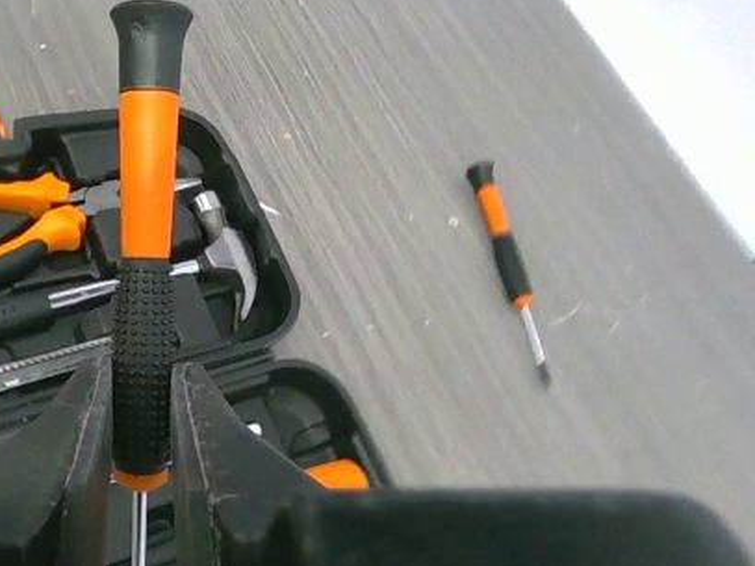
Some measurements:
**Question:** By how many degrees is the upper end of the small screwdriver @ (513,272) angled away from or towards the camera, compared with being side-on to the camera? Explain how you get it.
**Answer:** Ends: upper (478,161); lower (548,386)
Axis, lower to upper (right, down, forward): (-0.21, -0.92, 0.32)
Result: 17 degrees away from the camera.

